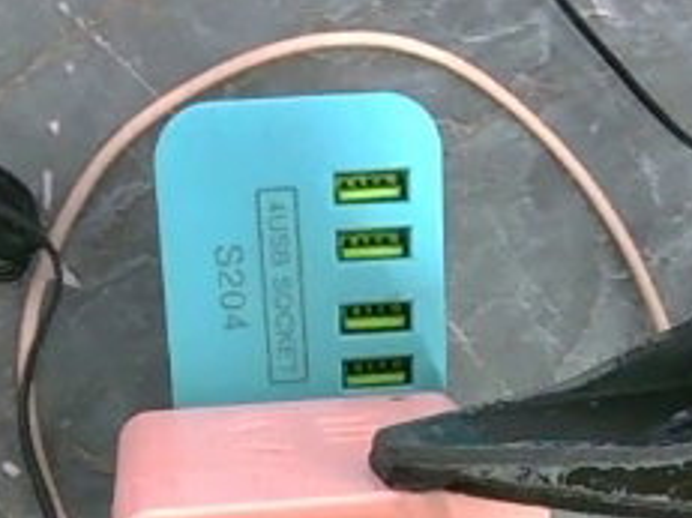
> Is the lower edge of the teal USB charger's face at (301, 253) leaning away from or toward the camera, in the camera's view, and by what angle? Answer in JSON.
{"direction": "away", "degrees": 4}
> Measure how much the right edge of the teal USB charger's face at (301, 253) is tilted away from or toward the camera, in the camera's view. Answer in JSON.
{"direction": "away", "degrees": 4}
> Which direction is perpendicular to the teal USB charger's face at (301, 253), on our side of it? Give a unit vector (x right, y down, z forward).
(0.11, 0.07, -0.99)
